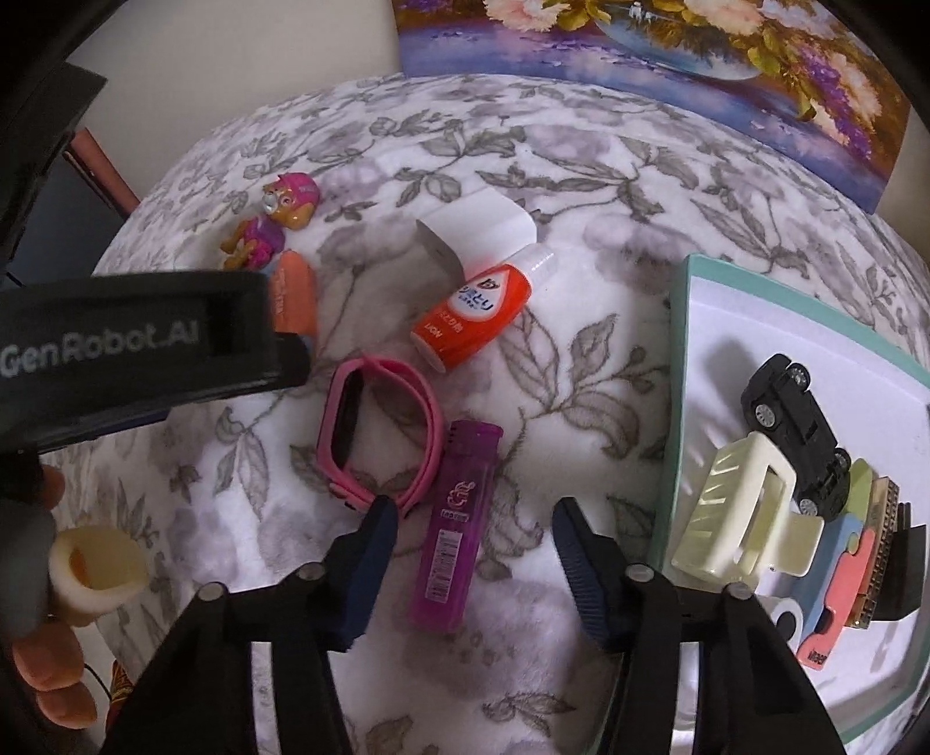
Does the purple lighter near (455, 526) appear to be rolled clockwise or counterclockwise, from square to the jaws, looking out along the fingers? clockwise
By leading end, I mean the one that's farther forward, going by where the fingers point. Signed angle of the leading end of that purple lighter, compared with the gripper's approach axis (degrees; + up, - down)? 57
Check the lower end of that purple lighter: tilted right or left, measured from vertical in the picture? left
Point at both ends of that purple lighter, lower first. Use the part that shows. (432, 630) and (478, 421)
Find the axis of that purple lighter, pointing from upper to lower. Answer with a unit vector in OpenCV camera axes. x=-0.21, y=0.90, z=-0.37
